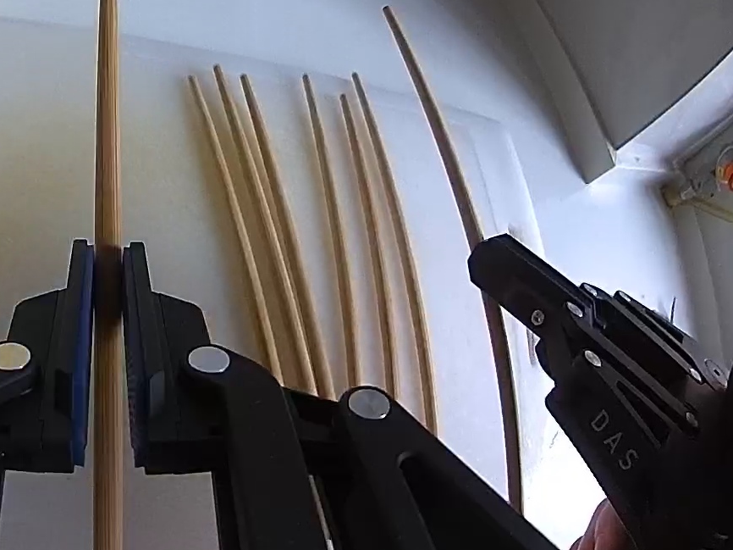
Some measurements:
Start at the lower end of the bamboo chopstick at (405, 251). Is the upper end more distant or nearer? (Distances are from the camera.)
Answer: More distant.
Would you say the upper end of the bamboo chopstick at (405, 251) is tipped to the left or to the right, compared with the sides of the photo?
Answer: To the left.
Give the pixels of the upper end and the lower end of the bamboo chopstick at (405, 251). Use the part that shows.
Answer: (354, 71) and (432, 434)
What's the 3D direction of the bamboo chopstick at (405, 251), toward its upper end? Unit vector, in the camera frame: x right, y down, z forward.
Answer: [-0.21, -0.96, 0.17]
